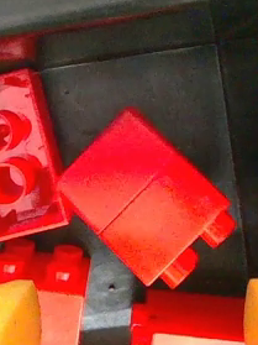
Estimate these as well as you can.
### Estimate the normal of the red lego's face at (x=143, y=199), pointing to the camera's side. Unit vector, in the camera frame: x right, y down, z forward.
(-0.01, 0.15, -0.99)

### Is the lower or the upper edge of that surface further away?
Lower

